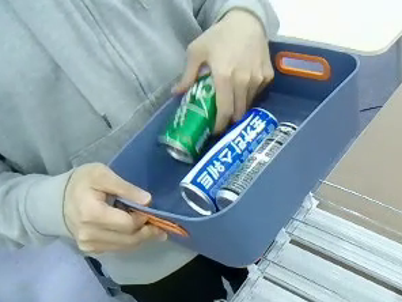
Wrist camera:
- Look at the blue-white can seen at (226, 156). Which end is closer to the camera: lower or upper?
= Lower.
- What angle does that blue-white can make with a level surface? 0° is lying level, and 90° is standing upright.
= 0°.
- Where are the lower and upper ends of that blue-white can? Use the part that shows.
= (185, 203) and (268, 111)
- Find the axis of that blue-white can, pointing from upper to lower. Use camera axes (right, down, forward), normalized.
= [-0.61, 0.68, -0.40]
